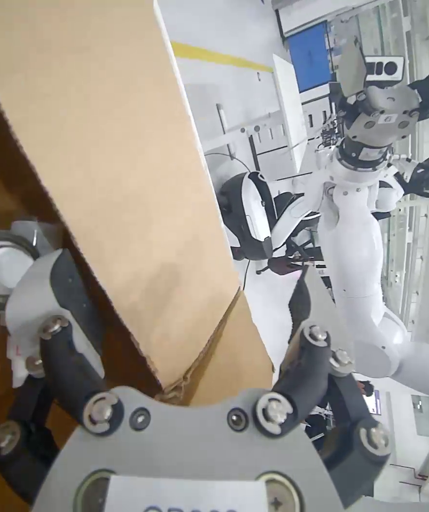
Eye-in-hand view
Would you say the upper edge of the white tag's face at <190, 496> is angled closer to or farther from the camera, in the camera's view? Farther from the camera.
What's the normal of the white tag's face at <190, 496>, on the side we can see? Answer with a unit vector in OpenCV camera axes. x=0.04, y=-0.83, z=-0.56
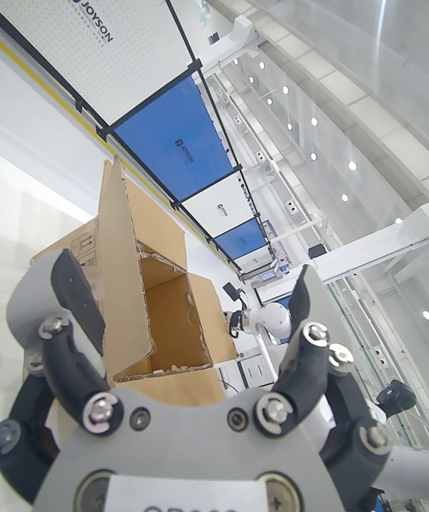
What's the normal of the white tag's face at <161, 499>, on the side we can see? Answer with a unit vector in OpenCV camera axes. x=0.03, y=-0.76, z=-0.65
